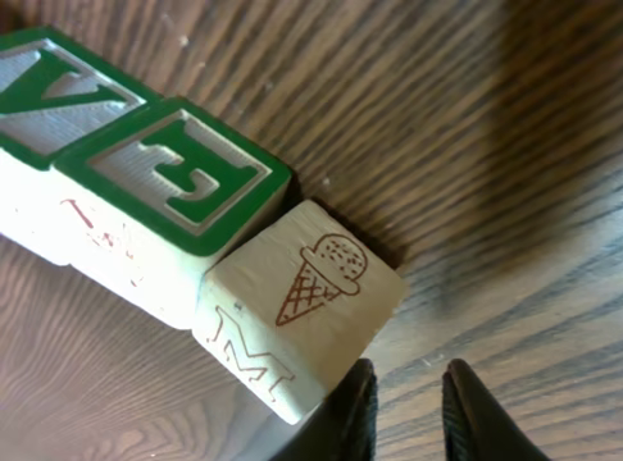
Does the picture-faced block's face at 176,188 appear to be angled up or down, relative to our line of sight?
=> Up.
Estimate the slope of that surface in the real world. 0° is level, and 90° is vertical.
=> 89 degrees.
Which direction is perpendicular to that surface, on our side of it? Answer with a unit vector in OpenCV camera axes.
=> [0.30, -0.56, -0.77]
